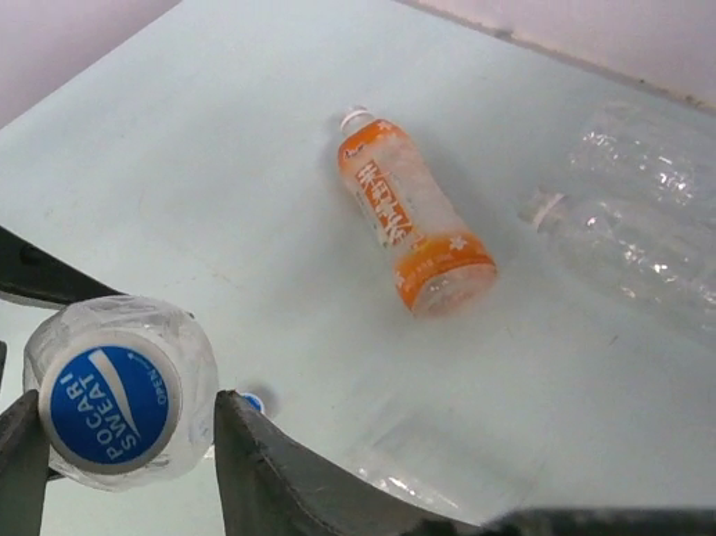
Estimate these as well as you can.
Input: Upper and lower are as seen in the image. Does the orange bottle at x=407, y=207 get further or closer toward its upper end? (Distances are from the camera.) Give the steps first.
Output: Ends: upper x=351, y=110; lower x=463, y=305
Axis, lower to upper (right, down, forward): [-0.35, -0.76, 0.55]
Result: Further
